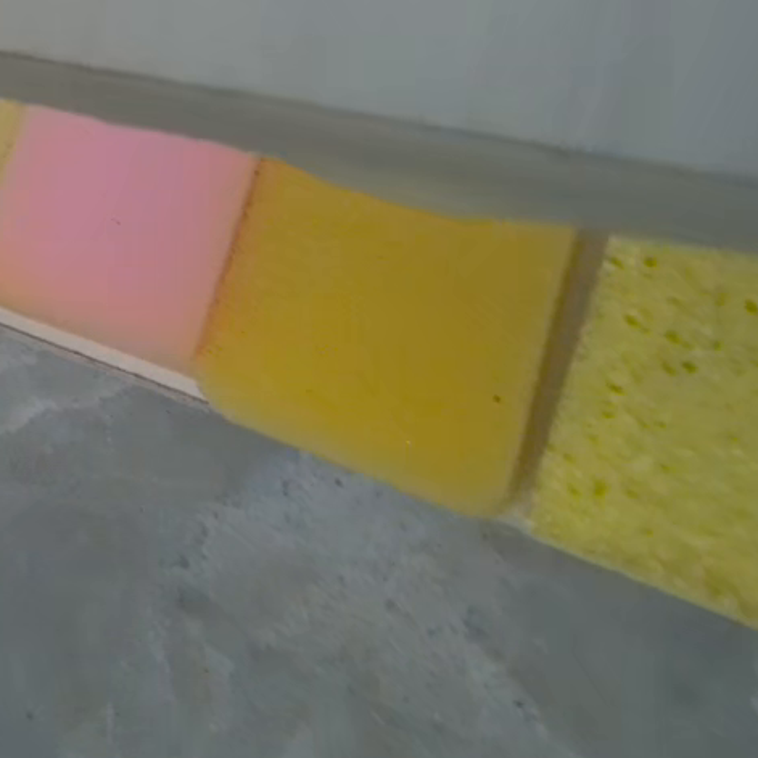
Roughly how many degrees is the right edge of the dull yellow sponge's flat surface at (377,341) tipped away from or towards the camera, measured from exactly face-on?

towards by 5°

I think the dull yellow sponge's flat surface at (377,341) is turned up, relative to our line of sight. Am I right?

yes

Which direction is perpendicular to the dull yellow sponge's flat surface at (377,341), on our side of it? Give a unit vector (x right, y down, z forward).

(-0.09, -0.17, -0.98)

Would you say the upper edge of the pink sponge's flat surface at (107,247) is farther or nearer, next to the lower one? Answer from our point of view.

farther

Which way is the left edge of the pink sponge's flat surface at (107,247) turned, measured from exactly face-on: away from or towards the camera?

away

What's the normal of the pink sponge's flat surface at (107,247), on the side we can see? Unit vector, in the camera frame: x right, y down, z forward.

(-0.12, -0.17, -0.98)

